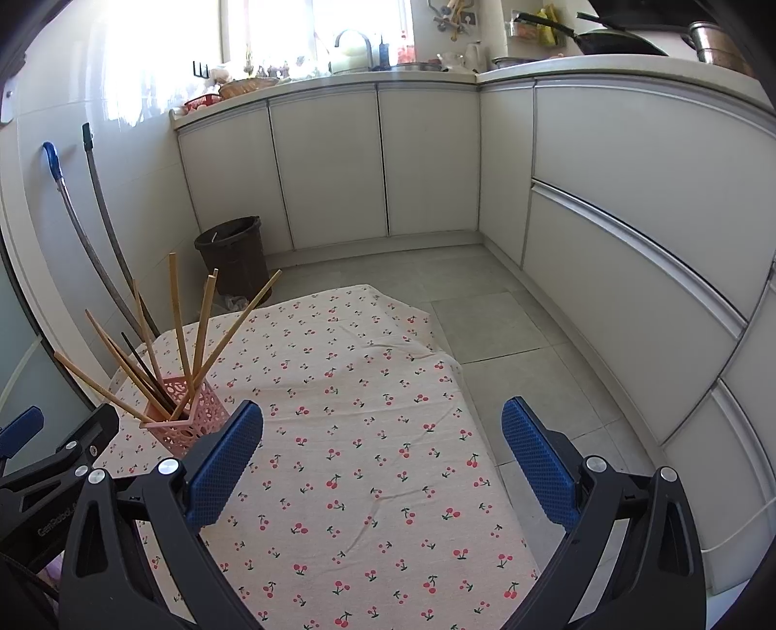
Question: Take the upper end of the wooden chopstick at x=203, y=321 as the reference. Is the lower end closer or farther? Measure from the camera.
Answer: Farther.

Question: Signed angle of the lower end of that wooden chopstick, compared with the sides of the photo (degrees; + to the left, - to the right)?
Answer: 9

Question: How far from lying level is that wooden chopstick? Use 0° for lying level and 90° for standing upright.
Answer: 55°.

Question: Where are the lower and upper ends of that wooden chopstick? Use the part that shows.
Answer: x=196, y=374 and x=214, y=268

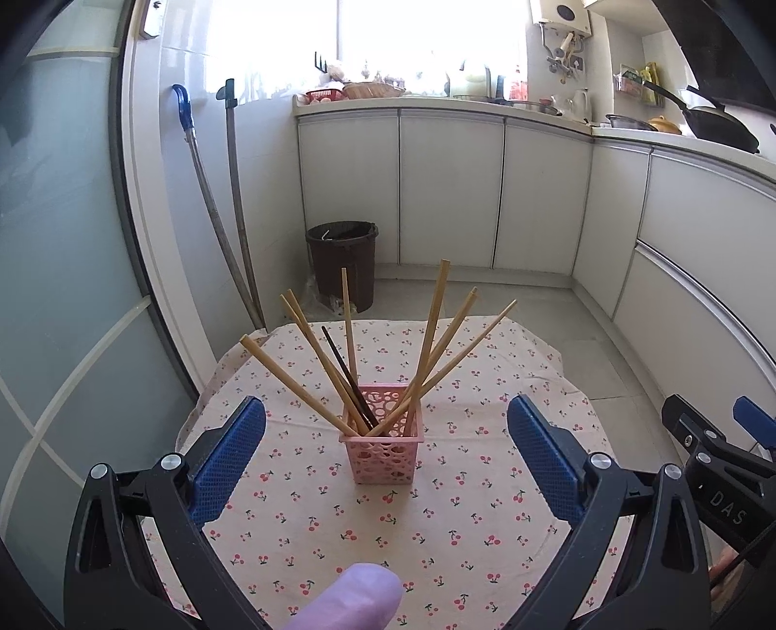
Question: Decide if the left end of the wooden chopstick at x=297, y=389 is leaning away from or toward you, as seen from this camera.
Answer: Toward me.

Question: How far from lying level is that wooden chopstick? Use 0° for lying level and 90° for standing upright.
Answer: 58°.

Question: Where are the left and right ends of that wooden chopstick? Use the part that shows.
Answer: x=242, y=336 and x=356, y=438

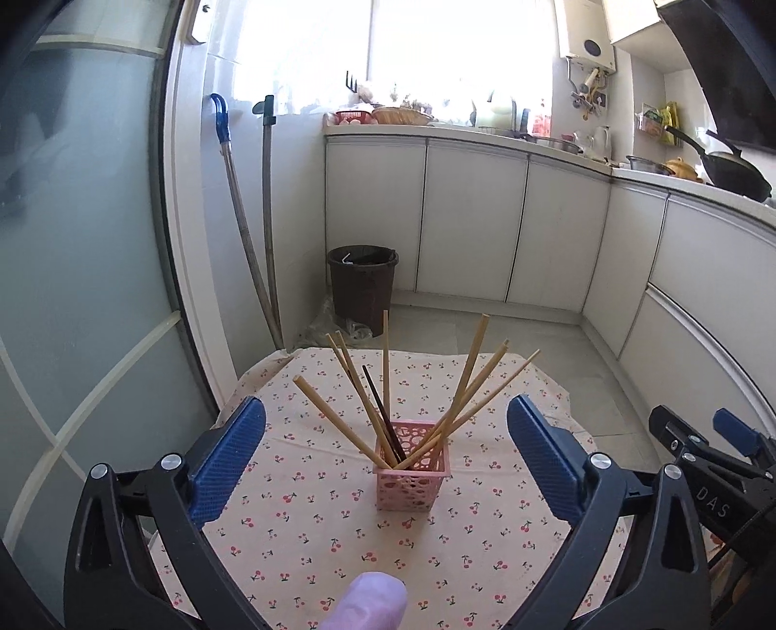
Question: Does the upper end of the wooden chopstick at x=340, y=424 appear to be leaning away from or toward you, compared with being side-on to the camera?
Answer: Toward me.

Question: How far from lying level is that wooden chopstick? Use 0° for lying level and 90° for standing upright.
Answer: 58°.

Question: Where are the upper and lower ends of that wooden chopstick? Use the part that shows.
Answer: x=295, y=376 and x=387, y=470

